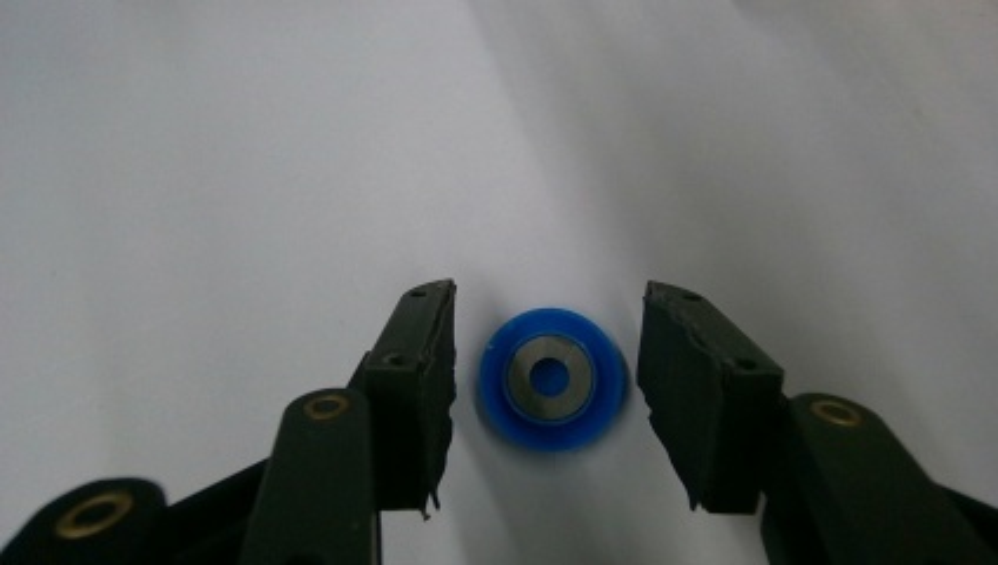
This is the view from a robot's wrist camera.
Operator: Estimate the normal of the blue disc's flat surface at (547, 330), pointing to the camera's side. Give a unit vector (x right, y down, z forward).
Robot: x=-0.05, y=-0.24, z=-0.97
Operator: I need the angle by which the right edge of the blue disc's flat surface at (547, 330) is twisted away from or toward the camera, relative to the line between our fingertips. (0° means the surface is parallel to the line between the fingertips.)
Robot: Toward by 3 degrees.
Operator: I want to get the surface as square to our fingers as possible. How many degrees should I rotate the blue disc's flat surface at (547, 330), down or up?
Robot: Turn it down by 32 degrees.
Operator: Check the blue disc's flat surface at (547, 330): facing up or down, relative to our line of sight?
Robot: Up.
